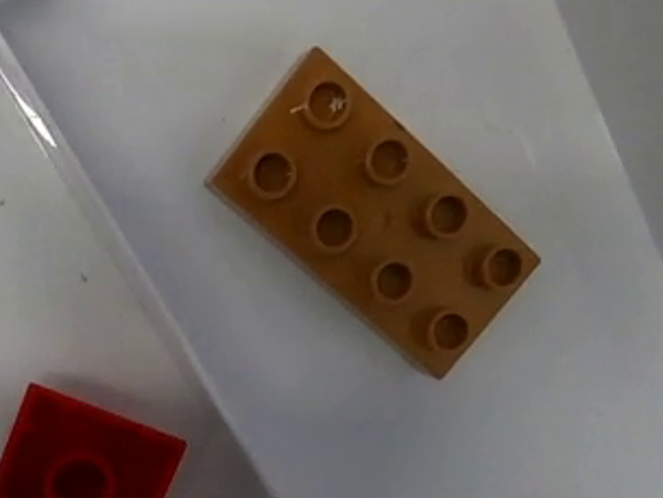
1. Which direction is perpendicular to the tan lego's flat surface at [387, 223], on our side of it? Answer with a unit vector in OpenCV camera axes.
(0.28, 0.11, -0.95)
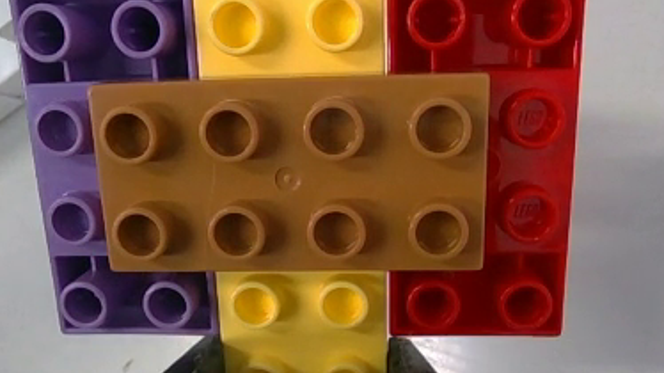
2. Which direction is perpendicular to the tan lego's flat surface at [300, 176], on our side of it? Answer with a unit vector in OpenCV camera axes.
(-0.08, 0.15, -0.99)
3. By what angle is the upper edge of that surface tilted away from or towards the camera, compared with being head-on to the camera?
Towards by 8°
